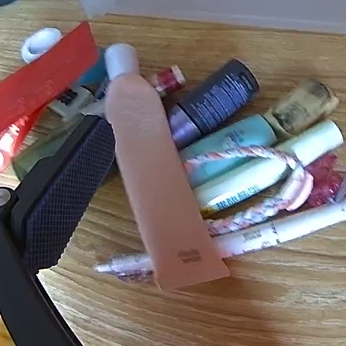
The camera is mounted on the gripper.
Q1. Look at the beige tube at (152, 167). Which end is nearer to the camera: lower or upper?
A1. lower

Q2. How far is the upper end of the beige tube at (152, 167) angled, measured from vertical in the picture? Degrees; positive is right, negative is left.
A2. -18

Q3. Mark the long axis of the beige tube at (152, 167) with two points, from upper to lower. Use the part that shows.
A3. (118, 43) and (197, 286)

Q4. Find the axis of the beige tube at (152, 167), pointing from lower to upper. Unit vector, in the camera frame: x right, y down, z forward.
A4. [-0.29, -0.87, 0.41]

